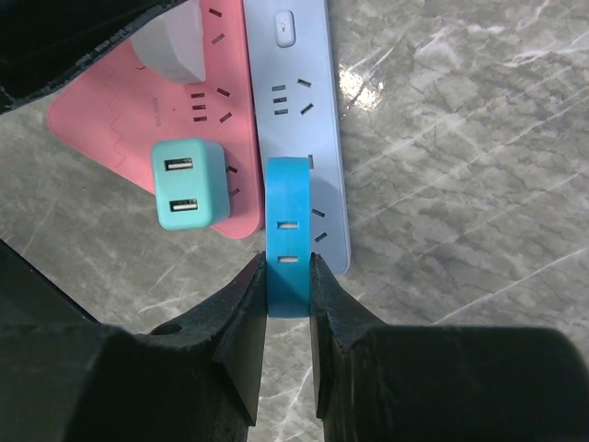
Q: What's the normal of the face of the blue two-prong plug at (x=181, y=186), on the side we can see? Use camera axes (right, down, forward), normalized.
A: [-0.05, 0.12, -0.99]
